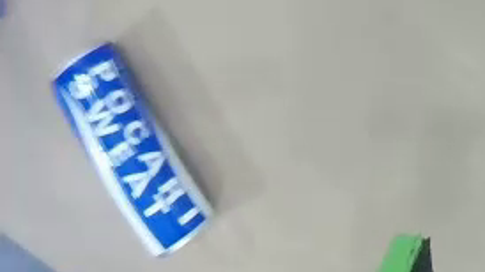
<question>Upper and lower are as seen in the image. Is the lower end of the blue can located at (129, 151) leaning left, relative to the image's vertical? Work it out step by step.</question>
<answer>Ends: lower (185, 243); upper (80, 56)
Result: no</answer>
